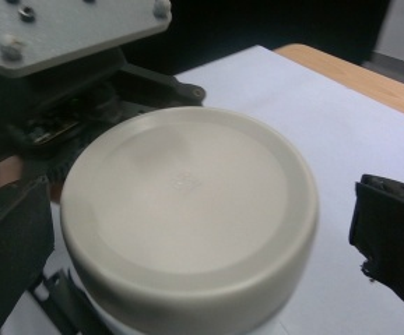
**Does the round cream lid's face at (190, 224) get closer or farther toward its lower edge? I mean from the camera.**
Closer

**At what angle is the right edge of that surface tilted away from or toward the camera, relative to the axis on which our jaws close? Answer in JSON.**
{"direction": "toward", "degrees": 2}

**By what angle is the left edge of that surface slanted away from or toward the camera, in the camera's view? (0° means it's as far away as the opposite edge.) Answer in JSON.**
{"direction": "toward", "degrees": 1}

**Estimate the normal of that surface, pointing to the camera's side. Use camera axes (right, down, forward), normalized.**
(0.04, -0.66, -0.75)

